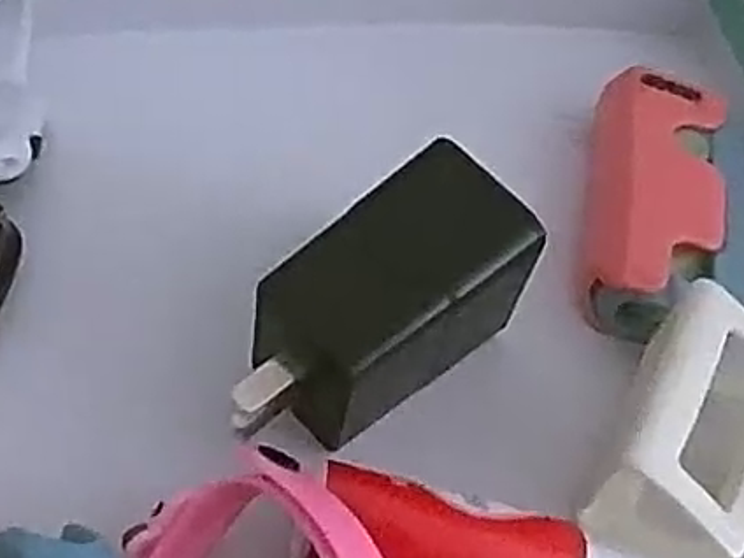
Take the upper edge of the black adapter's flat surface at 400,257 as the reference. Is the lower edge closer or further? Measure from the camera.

closer

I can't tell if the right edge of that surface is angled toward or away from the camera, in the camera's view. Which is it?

away from the camera

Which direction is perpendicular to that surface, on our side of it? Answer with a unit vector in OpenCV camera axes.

x=0.12, y=-0.49, z=-0.86

